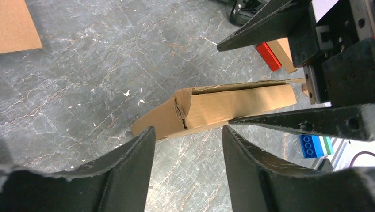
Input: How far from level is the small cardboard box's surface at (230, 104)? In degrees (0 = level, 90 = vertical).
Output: 0°
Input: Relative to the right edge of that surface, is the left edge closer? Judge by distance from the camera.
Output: yes
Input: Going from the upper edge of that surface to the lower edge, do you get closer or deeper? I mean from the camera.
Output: closer
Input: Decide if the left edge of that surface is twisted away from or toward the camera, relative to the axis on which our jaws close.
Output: toward the camera
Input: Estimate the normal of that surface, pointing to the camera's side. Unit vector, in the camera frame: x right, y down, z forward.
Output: (0.52, -0.26, -0.82)
